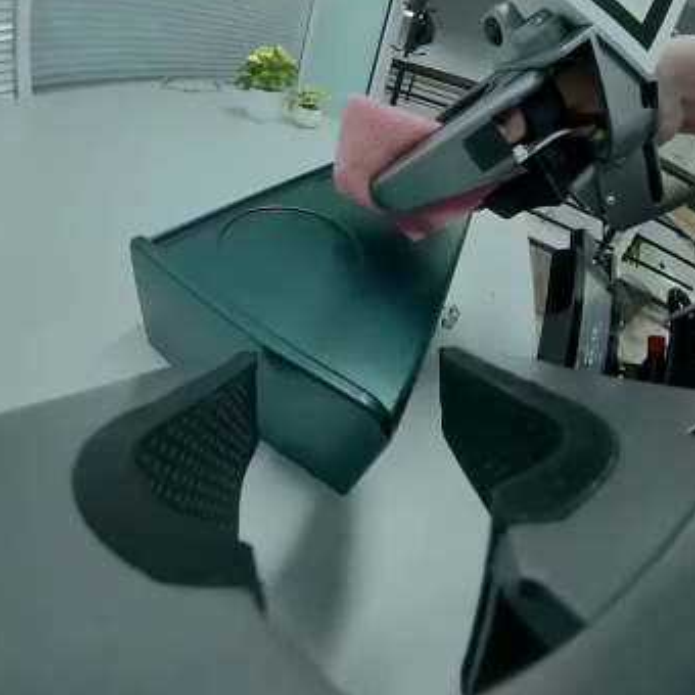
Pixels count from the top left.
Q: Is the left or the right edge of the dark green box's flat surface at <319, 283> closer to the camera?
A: the left edge
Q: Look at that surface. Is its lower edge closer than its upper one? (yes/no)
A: yes
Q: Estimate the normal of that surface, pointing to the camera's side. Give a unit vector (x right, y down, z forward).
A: [0.22, -0.58, -0.78]
